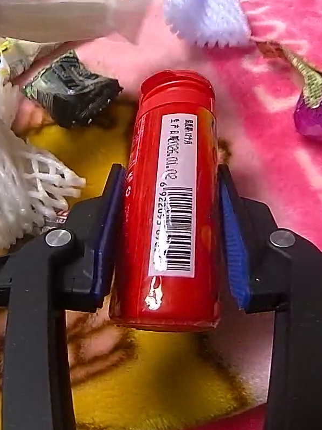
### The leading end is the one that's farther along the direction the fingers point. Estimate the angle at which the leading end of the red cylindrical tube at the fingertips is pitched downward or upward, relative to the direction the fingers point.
up by 32°

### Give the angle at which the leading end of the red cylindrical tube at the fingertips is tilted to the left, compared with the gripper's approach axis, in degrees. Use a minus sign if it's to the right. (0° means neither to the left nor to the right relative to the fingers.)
-4

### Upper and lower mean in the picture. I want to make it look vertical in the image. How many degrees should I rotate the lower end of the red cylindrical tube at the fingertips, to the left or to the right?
turn it right by 3°

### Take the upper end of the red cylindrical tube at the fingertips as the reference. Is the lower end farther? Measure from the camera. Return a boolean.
false

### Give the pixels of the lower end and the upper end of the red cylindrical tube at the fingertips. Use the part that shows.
[166, 332] and [181, 70]

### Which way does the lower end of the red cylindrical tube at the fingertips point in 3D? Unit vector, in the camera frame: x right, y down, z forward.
x=-0.07, y=0.92, z=-0.38

